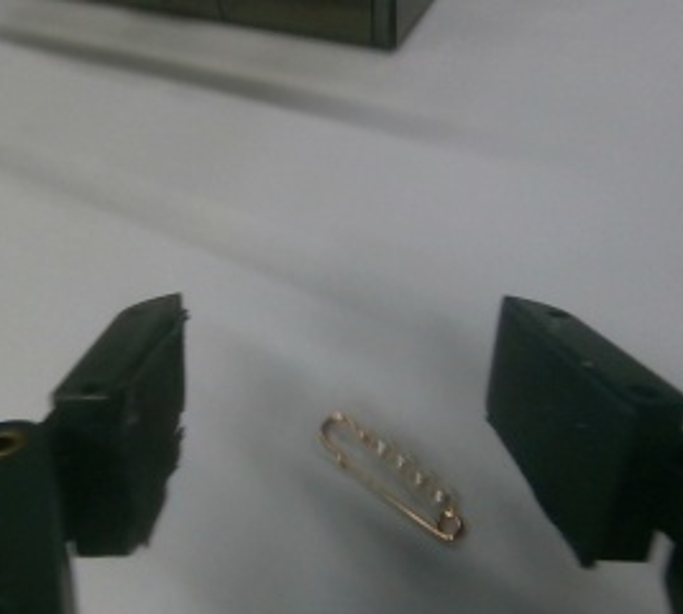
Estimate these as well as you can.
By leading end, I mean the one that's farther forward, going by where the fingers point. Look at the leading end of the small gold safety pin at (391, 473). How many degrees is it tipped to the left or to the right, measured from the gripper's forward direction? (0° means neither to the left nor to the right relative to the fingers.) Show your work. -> Ends: left (323, 421); right (465, 530)
Axis, right to left (right, down, forward): (-0.77, -0.48, 0.41)
Fingers: (-0.10, -0.31, 0.95)
Result: 49° left
